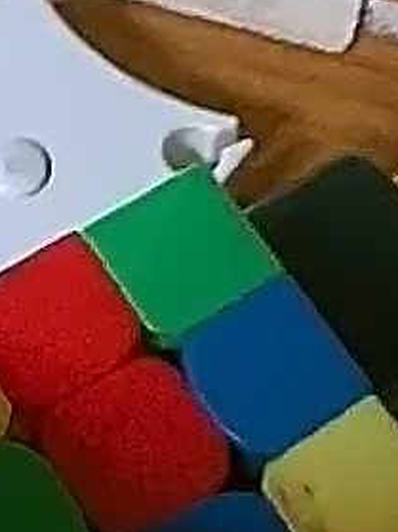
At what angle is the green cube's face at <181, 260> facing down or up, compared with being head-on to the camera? 24° up.
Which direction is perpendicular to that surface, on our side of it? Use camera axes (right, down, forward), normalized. x=0.07, y=-0.40, z=-0.91
